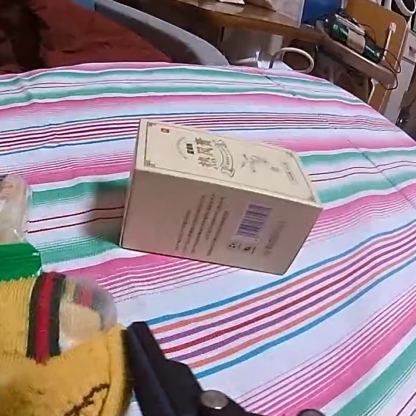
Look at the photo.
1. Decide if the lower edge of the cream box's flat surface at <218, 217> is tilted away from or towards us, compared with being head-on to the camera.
away
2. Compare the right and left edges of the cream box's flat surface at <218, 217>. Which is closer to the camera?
left
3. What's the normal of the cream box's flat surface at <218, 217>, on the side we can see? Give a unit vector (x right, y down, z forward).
(0.09, 0.59, -0.80)
